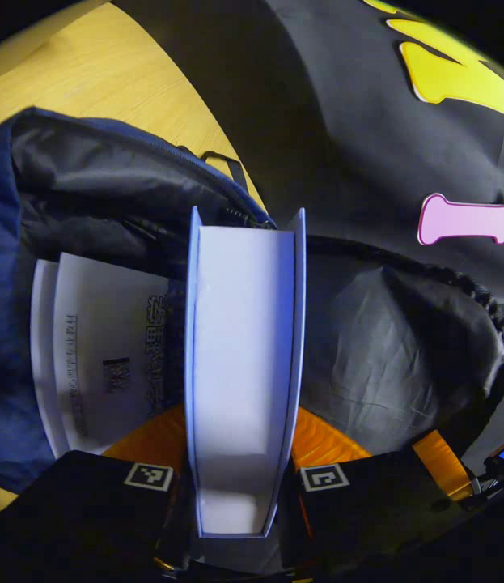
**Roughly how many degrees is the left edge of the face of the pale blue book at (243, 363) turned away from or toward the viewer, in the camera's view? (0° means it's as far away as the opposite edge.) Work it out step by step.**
Normal (right, down, forward): x=0.04, y=-0.09, z=-0.99
Result: 0°

